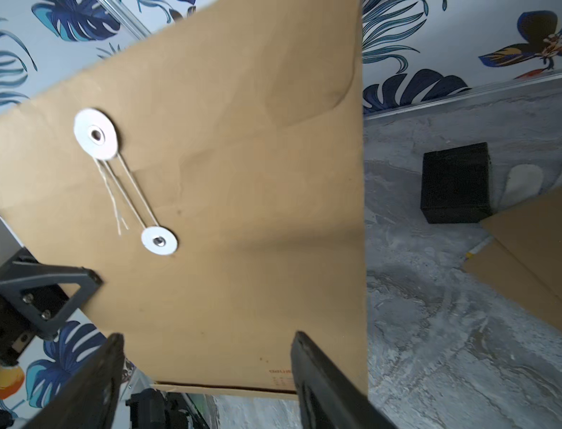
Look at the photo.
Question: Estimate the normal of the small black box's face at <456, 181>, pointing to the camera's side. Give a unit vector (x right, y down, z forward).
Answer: [-0.52, -0.48, -0.71]

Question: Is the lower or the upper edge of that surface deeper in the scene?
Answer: the upper edge

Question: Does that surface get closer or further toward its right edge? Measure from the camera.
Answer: closer

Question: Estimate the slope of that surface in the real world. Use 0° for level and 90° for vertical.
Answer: 3 degrees

